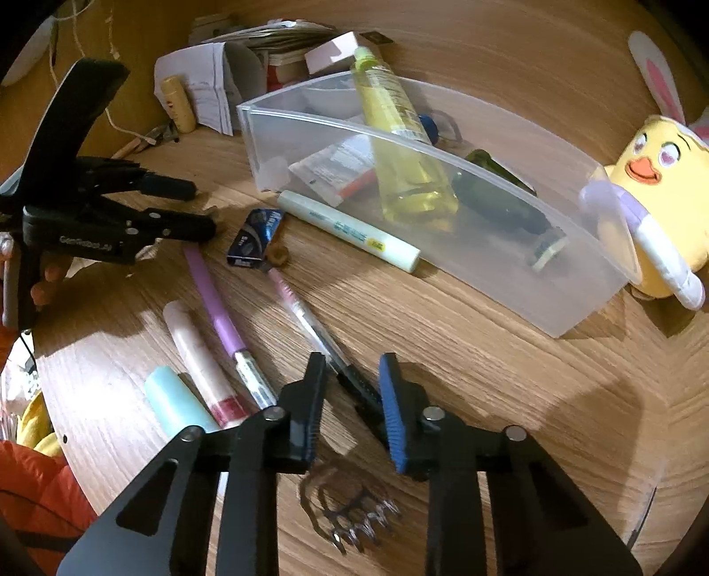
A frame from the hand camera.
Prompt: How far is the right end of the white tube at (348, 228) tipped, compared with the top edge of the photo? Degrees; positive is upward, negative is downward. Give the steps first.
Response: Ends: right (417, 263); left (278, 196)
Result: -26

